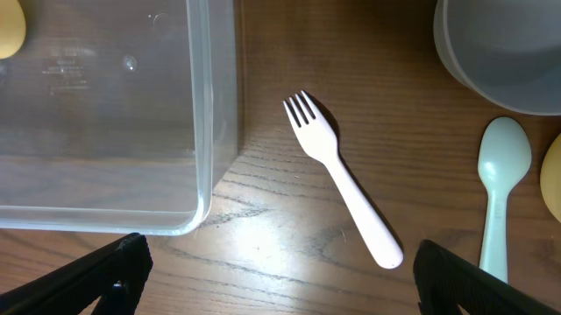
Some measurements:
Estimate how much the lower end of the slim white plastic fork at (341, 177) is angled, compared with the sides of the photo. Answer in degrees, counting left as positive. -31
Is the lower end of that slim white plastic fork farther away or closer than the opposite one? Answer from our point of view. Farther away.
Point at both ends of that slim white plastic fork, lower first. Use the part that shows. (396, 267) and (291, 96)
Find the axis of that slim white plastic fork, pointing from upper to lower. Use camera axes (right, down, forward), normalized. (0.53, 0.83, 0.15)
